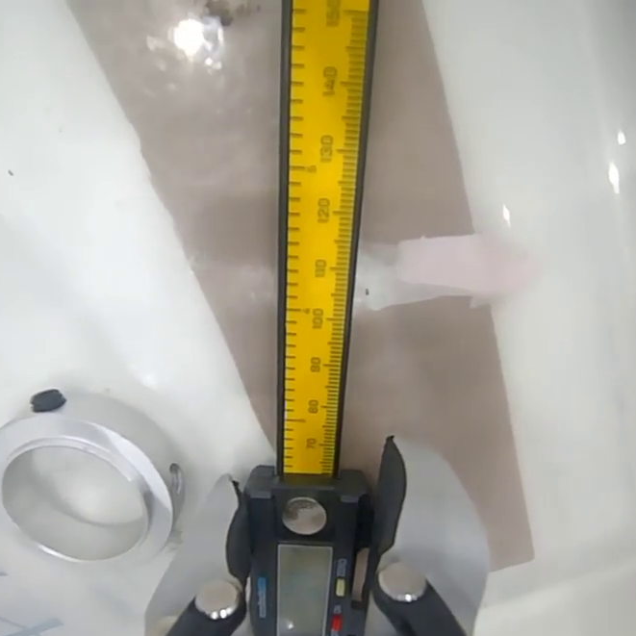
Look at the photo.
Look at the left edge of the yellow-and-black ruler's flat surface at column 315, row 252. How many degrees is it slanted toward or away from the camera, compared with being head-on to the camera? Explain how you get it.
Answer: Normal (right, down, forward): (0.00, 0.25, -0.97)
Result: 0°.
